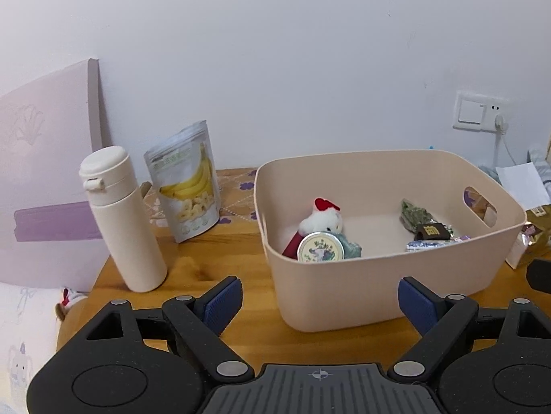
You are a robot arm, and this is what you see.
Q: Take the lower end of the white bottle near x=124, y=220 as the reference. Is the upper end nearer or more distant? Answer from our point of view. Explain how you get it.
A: Ends: upper x=101, y=148; lower x=154, y=288
Axis, lower to upper (right, down, forward): x=-0.05, y=-0.83, z=-0.56
Result: nearer
